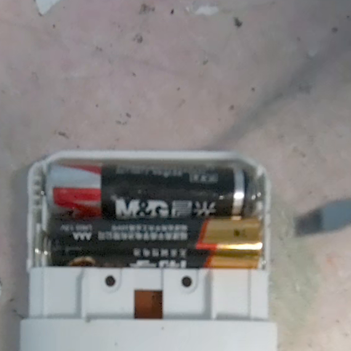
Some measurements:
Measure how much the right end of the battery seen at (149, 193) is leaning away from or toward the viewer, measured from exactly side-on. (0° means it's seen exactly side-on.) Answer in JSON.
{"direction": "away", "degrees": 1}
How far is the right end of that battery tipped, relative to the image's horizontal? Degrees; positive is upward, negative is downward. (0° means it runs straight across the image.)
-1
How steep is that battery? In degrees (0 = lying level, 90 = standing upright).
1°
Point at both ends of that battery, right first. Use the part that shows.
(252, 195) and (45, 191)
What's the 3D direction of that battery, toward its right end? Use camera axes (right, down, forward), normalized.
(1.00, 0.03, 0.08)
